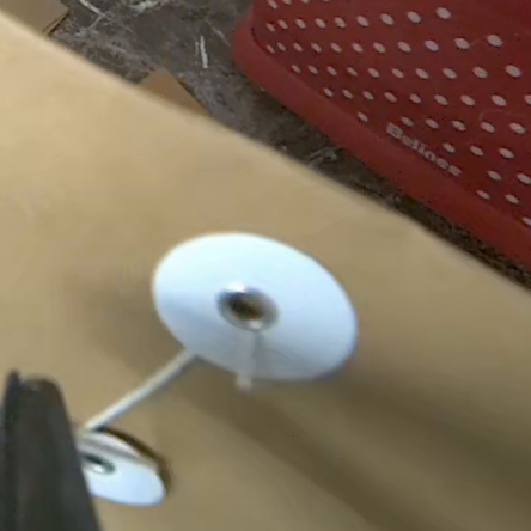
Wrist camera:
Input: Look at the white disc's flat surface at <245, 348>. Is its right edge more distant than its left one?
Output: no
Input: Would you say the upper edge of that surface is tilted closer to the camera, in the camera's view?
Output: yes
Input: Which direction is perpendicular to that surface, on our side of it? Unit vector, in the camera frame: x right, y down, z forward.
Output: x=-0.30, y=0.69, z=-0.66
